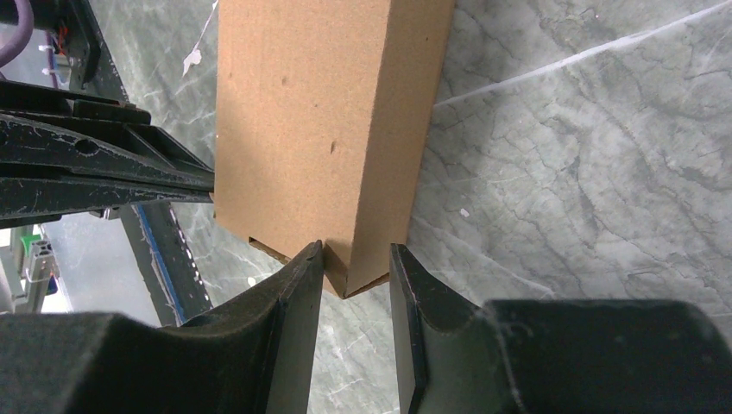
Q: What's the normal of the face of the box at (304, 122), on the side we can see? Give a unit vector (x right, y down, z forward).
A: x=-0.61, y=0.17, z=-0.78
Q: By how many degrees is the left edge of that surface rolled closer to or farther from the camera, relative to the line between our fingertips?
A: Farther by 36°.
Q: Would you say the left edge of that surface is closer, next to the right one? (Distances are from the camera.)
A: Nope.
